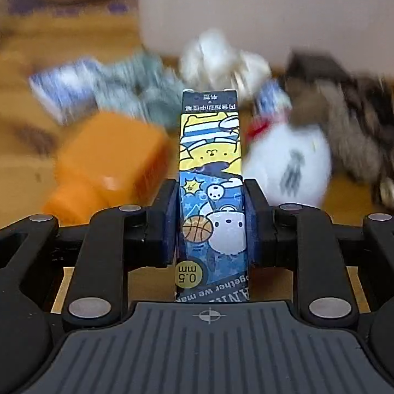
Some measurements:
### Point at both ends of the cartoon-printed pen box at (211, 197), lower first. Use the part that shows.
(216, 302) and (206, 90)

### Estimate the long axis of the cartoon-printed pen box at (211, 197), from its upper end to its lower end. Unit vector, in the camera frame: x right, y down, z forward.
x=0.02, y=0.87, z=-0.50

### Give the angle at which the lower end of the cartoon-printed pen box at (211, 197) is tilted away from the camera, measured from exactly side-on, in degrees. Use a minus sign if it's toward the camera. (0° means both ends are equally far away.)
-32

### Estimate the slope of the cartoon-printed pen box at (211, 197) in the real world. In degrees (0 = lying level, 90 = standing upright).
9°

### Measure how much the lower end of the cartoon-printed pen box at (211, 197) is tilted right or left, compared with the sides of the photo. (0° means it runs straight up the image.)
right by 3°

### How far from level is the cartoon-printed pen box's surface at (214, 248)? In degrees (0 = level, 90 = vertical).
17°

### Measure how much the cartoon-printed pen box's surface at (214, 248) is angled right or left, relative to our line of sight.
left by 5°

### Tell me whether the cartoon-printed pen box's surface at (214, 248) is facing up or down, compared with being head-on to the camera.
up

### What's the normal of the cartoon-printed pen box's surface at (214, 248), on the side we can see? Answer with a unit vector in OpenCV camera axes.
x=-0.12, y=-0.43, z=-0.89

